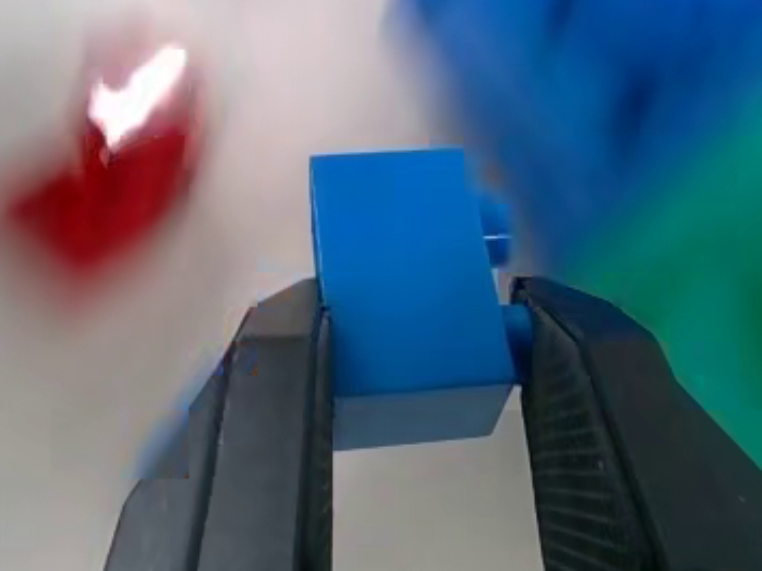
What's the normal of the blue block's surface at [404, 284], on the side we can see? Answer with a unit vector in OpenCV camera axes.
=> x=0.00, y=-0.51, z=-0.86
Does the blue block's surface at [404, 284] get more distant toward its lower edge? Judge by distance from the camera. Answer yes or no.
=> No.
